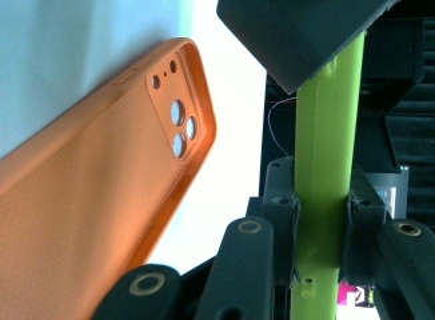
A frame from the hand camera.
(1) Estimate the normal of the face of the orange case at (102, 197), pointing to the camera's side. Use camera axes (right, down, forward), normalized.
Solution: (0.92, 0.05, -0.38)
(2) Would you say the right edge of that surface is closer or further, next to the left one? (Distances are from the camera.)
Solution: Further.
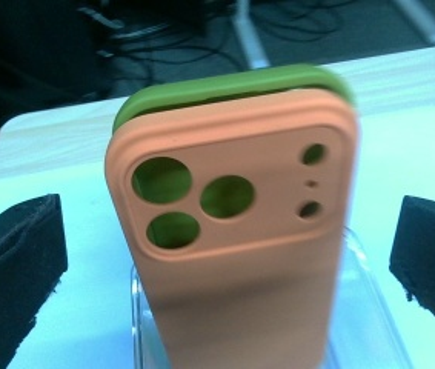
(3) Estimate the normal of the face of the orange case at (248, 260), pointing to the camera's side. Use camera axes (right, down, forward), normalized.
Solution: (0.19, 0.54, -0.82)
